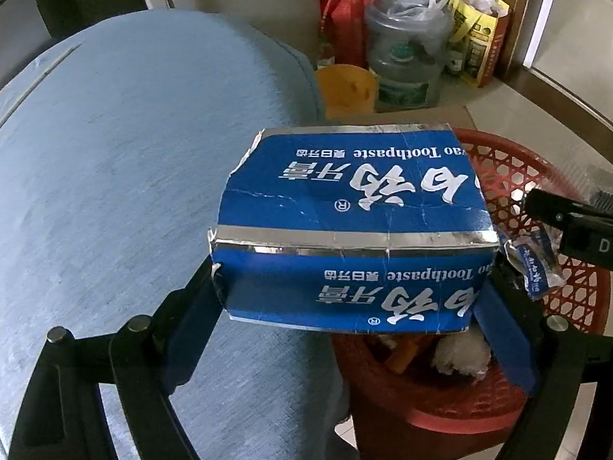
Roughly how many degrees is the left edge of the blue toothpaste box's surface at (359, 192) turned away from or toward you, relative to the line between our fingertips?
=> away by 3 degrees
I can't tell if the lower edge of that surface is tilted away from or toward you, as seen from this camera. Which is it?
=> toward
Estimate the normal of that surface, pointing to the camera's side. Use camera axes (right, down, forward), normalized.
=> x=-0.13, y=-0.62, z=-0.78
